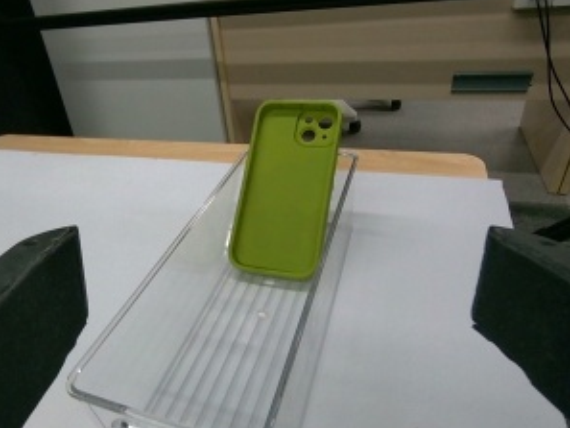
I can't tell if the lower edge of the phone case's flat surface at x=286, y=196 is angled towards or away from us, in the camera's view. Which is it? Towards.
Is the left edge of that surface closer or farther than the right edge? Farther.
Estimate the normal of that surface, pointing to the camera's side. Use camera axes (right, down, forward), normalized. [-0.19, -0.29, -0.94]
